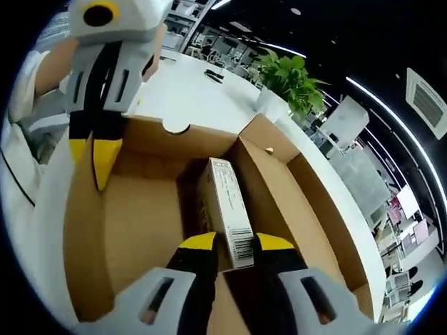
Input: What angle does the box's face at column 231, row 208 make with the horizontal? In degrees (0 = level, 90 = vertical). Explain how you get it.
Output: Normal (right, down, forward): x=0.37, y=-0.65, z=-0.67
Up: x=0.46, y=-0.65, z=-0.61
Result: 6°
